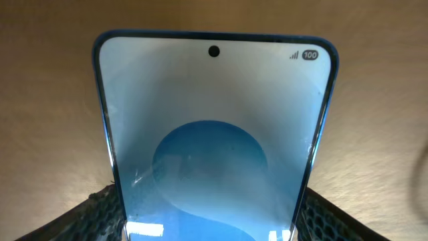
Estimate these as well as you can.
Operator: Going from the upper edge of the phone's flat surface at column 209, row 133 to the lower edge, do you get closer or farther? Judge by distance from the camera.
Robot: farther
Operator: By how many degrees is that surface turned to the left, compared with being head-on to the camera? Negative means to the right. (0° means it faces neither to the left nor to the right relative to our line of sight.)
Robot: 4
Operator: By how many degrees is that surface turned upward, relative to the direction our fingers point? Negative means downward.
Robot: 3
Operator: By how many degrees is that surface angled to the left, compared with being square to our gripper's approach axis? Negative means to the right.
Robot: 2
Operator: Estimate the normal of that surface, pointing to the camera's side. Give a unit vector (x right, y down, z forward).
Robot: (-0.04, 0.39, -0.92)
